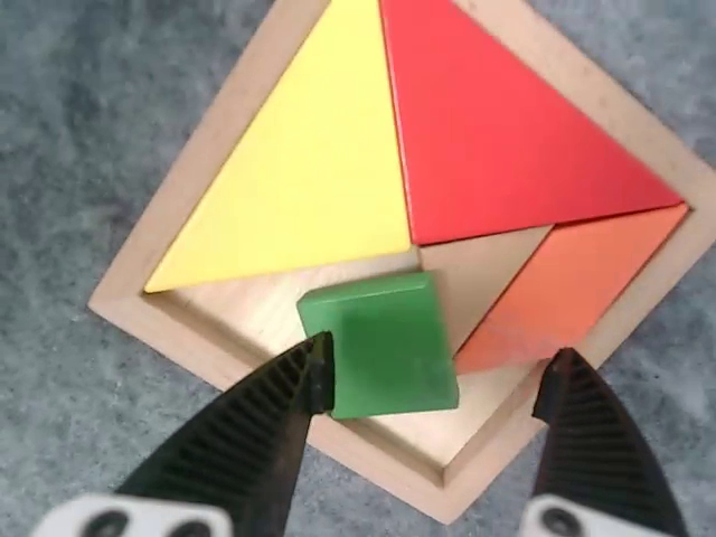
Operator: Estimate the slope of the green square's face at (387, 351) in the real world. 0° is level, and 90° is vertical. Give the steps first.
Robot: Normal (right, down, forward): [-0.12, 0.30, -0.95]
Up: [0.02, 0.27, -0.96]
Result: 8 deg
